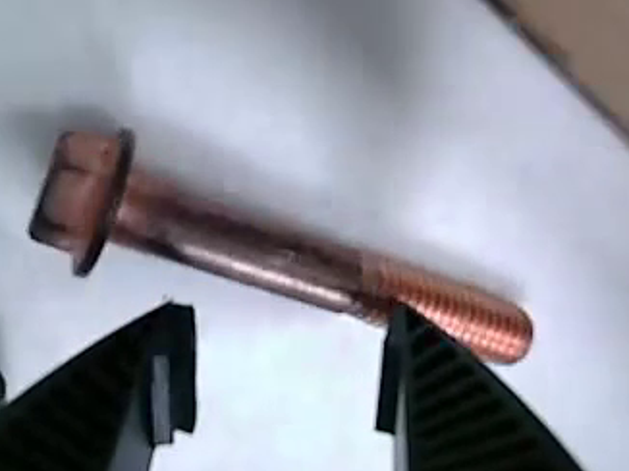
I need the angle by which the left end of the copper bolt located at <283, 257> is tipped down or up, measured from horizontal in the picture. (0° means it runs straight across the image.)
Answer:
up by 17 deg
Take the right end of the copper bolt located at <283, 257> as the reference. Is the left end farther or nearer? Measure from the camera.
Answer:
nearer
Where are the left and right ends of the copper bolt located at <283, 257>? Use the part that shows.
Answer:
<42, 182> and <535, 335>
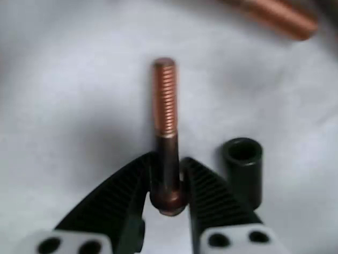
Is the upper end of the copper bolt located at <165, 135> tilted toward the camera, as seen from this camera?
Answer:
yes
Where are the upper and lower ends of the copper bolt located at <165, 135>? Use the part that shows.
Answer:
<163, 58> and <166, 215>
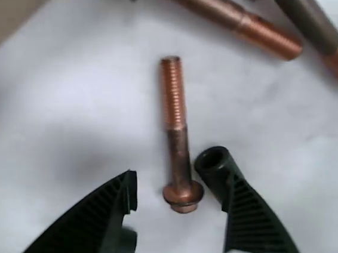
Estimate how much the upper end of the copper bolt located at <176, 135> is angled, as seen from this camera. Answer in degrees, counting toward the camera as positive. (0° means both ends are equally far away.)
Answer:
24
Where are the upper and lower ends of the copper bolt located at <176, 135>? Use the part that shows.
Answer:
<168, 56> and <185, 213>
